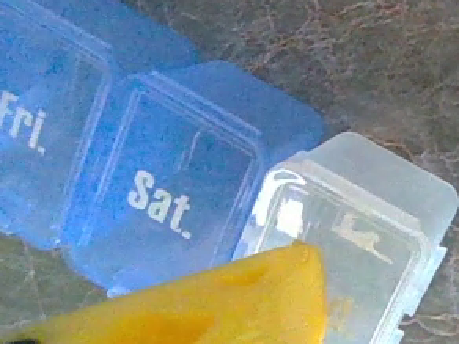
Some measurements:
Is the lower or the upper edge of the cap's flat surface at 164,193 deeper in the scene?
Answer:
lower
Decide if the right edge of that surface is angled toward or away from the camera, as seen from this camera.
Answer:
toward
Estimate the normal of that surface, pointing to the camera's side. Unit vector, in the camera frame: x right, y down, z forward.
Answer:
x=-0.54, y=0.28, z=-0.79
